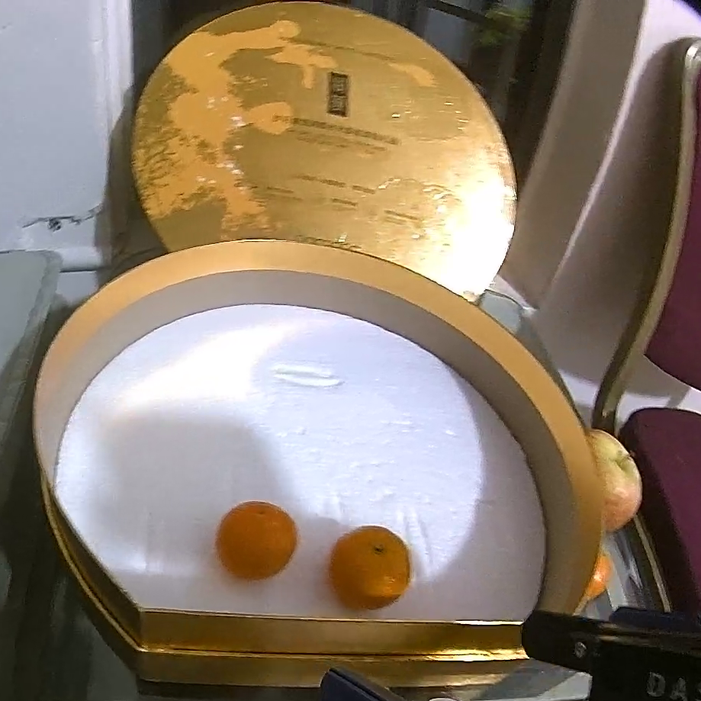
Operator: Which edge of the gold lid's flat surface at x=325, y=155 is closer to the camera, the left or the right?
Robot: left
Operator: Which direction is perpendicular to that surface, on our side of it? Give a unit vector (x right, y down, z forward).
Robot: [0.19, 0.00, -0.98]
